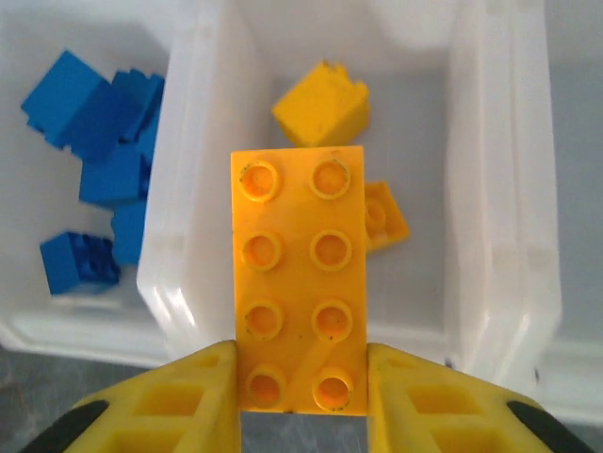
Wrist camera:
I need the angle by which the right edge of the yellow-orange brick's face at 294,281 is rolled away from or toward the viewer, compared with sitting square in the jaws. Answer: toward by 4 degrees
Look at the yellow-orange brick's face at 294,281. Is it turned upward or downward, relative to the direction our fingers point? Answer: up
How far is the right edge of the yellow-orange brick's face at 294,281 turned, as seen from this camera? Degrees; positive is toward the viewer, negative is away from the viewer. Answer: 6
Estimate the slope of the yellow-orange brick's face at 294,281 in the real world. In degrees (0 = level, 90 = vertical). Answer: 11 degrees
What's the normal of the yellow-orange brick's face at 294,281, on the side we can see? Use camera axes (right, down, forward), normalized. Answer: x=-0.09, y=-0.02, z=-1.00
